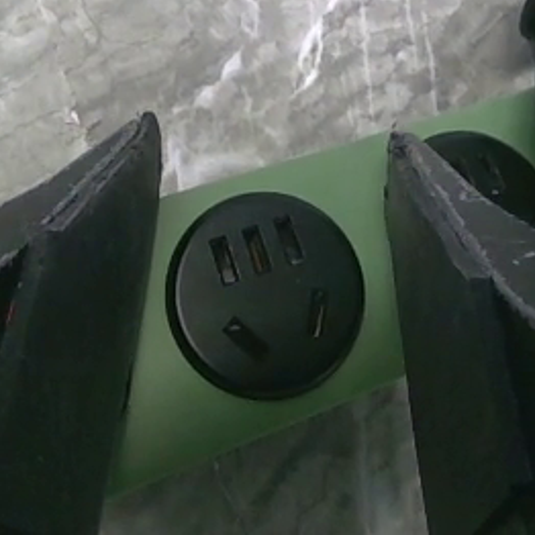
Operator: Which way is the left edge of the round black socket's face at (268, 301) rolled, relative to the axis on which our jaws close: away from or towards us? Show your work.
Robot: Normal (right, down, forward): x=0.18, y=-0.30, z=-0.94
Line between the fingertips: x=1.00, y=0.02, z=-0.05
Result: towards us
